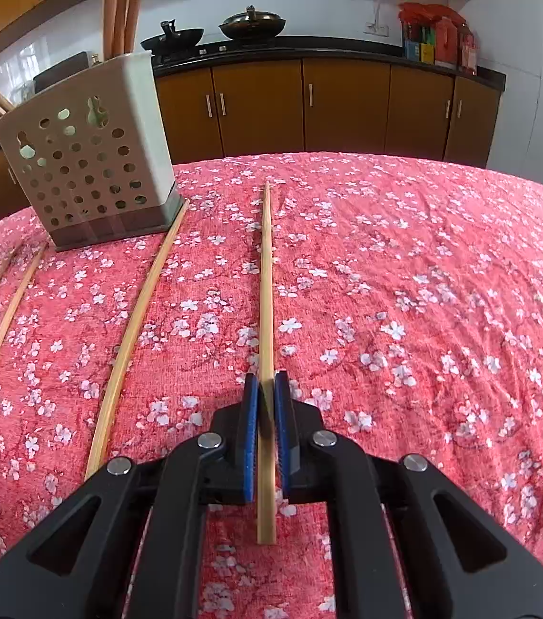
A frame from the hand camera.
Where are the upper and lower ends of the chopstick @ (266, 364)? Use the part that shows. (266, 181) and (266, 544)
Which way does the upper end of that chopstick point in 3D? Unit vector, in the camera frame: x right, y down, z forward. x=-0.01, y=-0.77, z=0.63
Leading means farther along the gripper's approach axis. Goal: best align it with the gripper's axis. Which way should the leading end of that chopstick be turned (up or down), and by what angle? turn it down by 36°
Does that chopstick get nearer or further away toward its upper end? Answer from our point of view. further away
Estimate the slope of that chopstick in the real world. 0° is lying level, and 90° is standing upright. 1°
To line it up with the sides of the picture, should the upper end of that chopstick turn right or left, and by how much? 0°
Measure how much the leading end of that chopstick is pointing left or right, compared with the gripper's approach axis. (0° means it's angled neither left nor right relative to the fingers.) 0°
